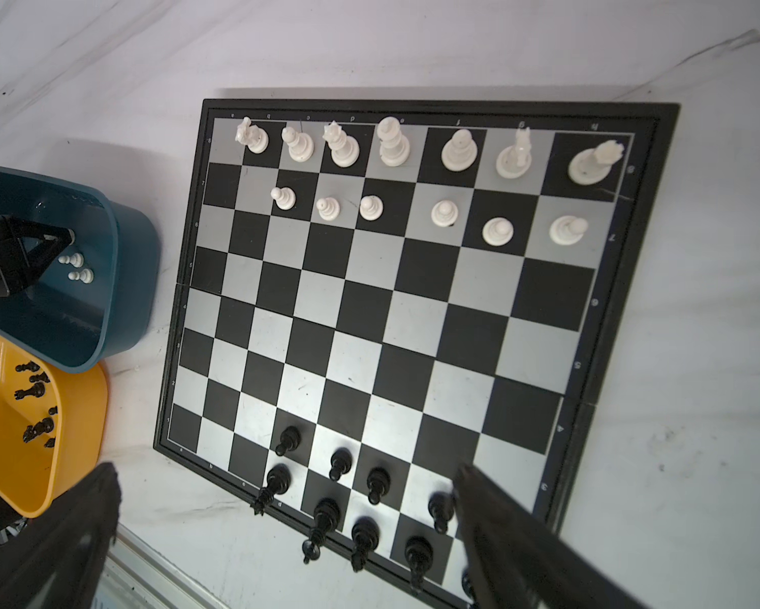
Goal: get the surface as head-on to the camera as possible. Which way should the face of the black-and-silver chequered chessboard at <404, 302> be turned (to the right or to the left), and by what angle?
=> turn it 5° to the right
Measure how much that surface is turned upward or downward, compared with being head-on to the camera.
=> 3° downward
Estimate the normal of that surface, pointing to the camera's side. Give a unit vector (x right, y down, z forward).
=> (-0.15, 0.06, -0.99)
